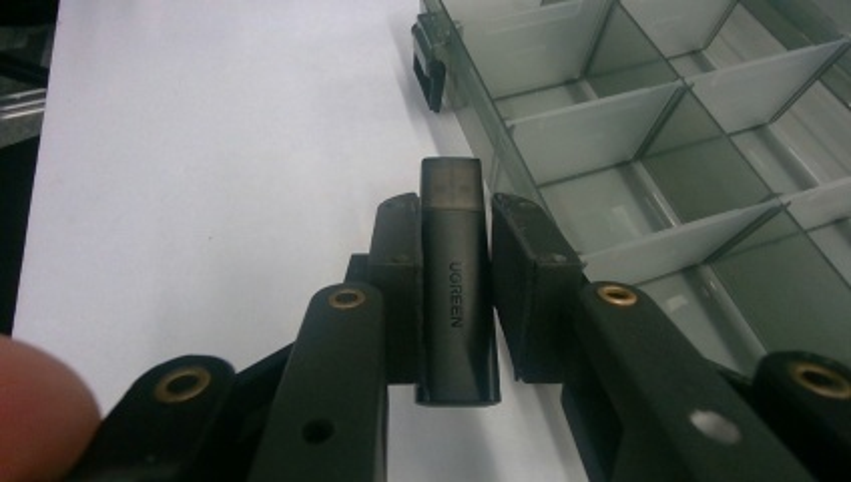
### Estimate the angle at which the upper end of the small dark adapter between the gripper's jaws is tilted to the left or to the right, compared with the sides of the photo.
left by 1 degree

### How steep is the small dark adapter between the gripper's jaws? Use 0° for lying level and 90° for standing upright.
1 degree

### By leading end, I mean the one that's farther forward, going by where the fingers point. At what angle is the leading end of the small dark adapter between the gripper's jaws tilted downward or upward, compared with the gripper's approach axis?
up by 46 degrees

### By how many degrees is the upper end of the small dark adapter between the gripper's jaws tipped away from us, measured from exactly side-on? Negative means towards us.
23

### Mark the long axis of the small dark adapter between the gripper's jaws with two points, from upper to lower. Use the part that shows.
455,157 and 458,406

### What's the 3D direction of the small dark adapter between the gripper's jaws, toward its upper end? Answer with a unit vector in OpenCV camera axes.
[0.02, -0.90, 0.44]

